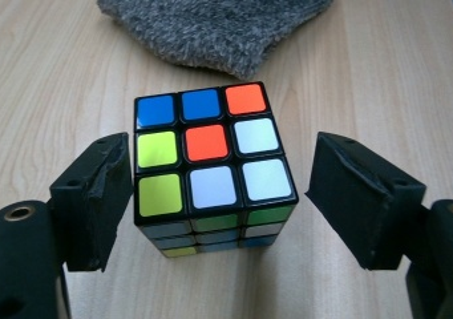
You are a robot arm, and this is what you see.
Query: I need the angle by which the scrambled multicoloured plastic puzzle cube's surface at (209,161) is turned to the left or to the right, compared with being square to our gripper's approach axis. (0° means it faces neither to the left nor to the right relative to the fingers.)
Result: 6° left.
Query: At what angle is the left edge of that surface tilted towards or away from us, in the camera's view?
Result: 3° away.
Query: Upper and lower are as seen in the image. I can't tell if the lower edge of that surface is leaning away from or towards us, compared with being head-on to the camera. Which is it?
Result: Towards.
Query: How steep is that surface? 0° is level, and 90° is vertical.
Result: 2°.
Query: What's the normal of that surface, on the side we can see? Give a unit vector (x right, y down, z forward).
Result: [0.00, -0.46, -0.89]
